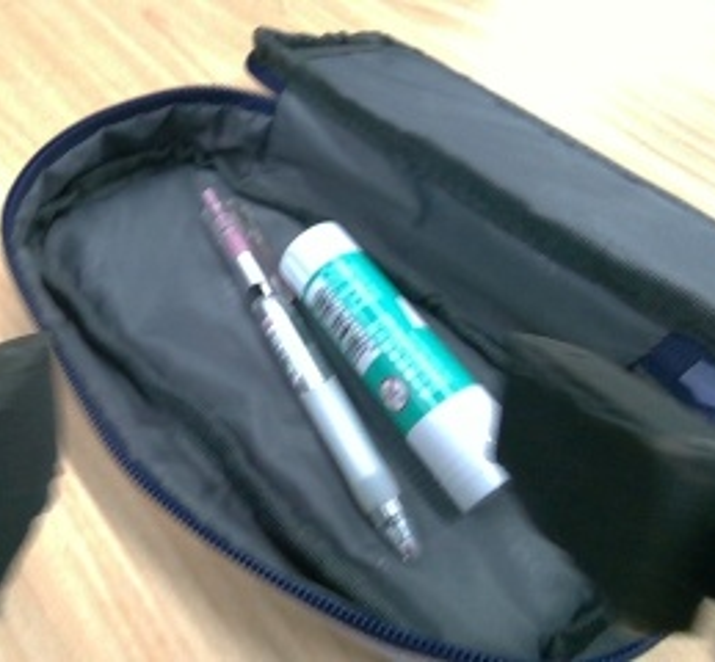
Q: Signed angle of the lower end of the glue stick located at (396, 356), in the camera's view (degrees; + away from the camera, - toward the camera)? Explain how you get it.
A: Ends: lower (501, 489); upper (300, 236)
Axis, upper to lower (right, down, forward): [0.56, 0.74, -0.36]
Result: -19
